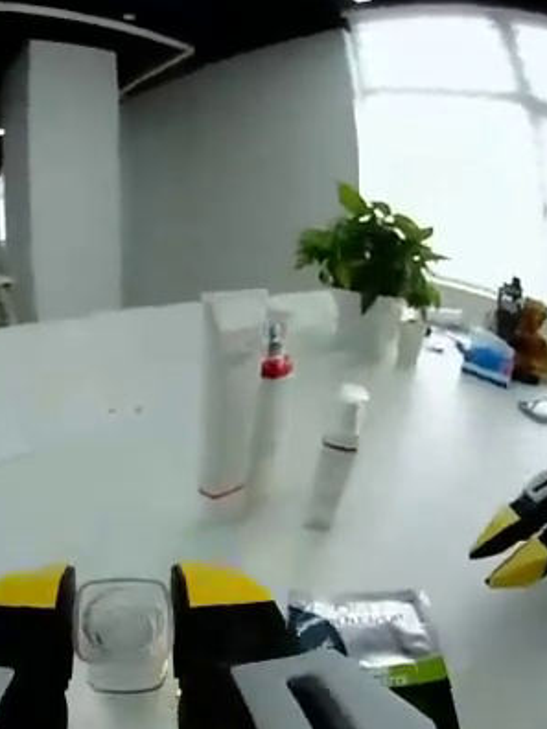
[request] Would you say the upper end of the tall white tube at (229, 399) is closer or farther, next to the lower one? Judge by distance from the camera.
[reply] closer
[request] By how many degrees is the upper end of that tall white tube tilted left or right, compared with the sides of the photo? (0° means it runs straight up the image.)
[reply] 4° right
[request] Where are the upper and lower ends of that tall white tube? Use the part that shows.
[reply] (235, 288) and (218, 509)
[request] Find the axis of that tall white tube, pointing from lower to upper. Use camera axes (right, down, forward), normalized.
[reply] x=0.10, y=-0.93, z=-0.34
